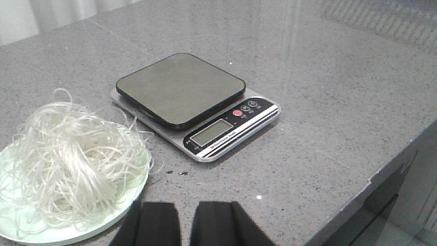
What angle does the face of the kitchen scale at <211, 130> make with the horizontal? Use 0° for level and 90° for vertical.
7 degrees.

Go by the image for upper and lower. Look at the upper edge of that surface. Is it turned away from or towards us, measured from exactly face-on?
Away.

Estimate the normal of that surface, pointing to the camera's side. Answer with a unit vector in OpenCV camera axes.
[0.08, -0.74, -0.67]

